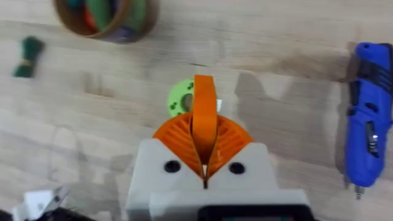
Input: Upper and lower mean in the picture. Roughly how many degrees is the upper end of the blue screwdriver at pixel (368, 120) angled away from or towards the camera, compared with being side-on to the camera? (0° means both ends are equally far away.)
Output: 2° towards the camera
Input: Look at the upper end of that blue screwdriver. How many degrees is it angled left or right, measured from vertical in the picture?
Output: 5° right
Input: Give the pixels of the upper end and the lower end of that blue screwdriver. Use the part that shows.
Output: (375, 41) and (360, 200)
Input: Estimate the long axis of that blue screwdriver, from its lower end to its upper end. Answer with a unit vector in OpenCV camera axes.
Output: (0.07, -1.00, -0.05)
